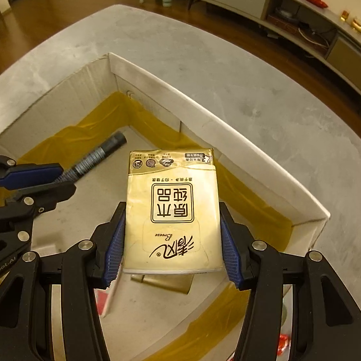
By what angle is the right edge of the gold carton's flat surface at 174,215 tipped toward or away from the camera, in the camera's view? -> Toward by 3°.
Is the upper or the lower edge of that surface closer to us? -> Lower.
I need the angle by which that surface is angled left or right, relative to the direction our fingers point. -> Left by 5°.
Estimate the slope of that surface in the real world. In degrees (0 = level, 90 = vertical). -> 4°.
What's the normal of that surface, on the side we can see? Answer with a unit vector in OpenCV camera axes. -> (-0.02, -0.37, -0.93)
